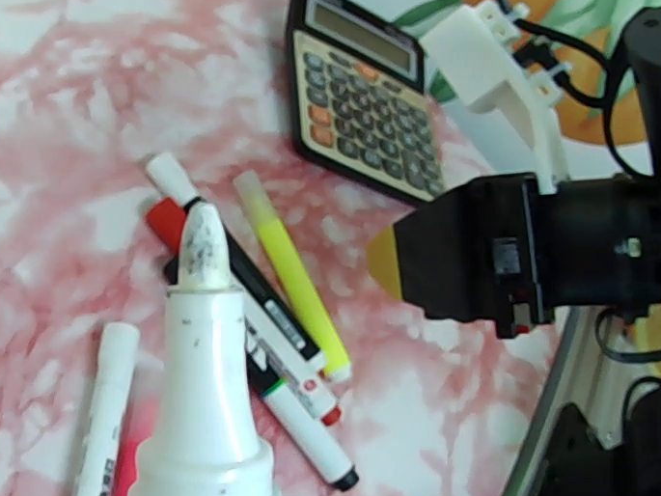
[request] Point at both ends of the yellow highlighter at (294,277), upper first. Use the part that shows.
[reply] (239,175) and (346,380)
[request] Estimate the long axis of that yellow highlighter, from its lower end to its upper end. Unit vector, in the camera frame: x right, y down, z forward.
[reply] (-0.46, -0.83, 0.30)
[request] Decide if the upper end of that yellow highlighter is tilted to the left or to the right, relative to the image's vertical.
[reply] Left.
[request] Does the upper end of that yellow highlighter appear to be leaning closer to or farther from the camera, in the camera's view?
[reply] Farther.
